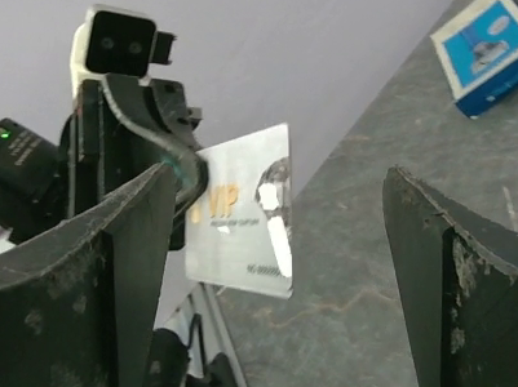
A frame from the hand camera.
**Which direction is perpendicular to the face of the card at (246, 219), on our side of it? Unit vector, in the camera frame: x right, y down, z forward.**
[-0.86, -0.03, -0.51]

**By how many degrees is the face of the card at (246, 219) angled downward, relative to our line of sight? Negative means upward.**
0

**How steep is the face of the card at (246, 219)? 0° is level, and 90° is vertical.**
33°

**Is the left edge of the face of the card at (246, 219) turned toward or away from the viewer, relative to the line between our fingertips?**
away from the viewer

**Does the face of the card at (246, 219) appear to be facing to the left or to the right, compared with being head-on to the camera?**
to the left

